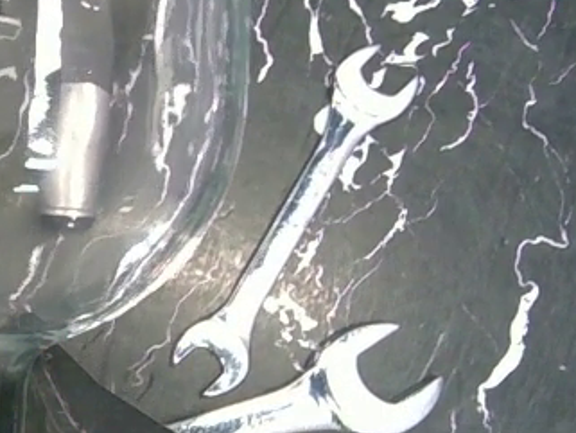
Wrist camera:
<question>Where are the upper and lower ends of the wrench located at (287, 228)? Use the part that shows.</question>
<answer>(389, 52) and (193, 389)</answer>
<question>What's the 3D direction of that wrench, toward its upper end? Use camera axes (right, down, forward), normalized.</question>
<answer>(0.46, -0.87, 0.19)</answer>
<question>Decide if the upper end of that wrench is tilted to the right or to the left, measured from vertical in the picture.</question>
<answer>to the right</answer>
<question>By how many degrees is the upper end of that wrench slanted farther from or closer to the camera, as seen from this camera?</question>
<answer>11 degrees farther from the camera</answer>
